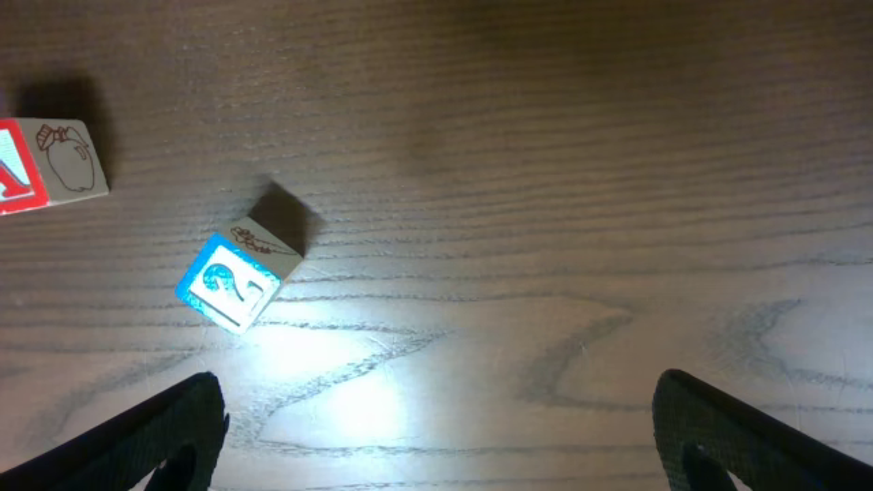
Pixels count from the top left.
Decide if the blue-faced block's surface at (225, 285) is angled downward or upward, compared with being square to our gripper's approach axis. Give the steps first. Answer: Normal (right, down, forward): (0.00, 0.23, -0.97)
Fingers: (0.00, -0.42, 0.91)
Result: Up.
